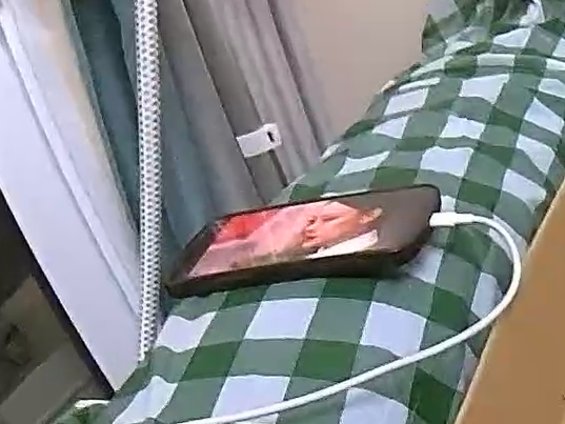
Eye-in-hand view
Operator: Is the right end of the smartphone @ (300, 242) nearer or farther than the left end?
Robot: Nearer
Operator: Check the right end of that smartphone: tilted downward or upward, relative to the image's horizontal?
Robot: Upward
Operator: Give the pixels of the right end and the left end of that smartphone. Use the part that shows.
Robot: (442, 222) and (160, 269)
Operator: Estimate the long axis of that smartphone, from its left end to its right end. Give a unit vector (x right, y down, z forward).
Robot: x=0.89, y=-0.12, z=-0.43
